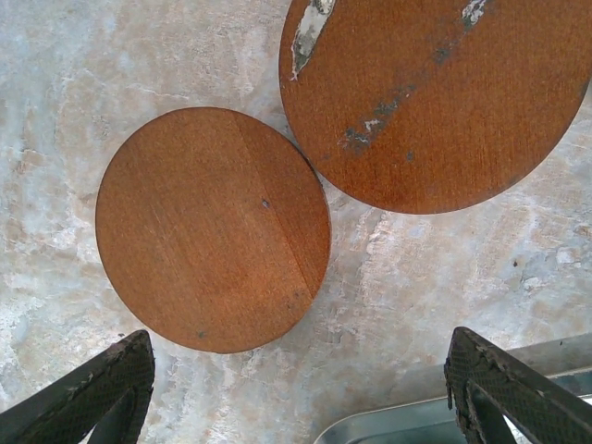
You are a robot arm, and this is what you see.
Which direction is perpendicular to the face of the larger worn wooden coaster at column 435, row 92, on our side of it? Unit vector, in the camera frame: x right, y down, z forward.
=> x=-0.16, y=0.25, z=-0.96
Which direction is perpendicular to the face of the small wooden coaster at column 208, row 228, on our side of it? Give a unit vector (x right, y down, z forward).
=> x=-0.16, y=0.16, z=-0.98
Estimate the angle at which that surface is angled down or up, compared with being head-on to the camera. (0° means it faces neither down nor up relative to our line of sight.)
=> Down by 11 degrees.
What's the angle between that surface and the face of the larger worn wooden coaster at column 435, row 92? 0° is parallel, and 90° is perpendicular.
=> 6 degrees.
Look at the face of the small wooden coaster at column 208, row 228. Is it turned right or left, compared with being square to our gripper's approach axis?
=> Left.
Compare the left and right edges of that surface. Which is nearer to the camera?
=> Right.
